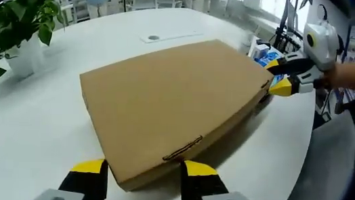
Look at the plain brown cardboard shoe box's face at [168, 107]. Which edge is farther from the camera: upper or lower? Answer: the upper edge
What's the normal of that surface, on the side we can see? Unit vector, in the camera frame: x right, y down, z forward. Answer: (0.13, -0.68, -0.72)
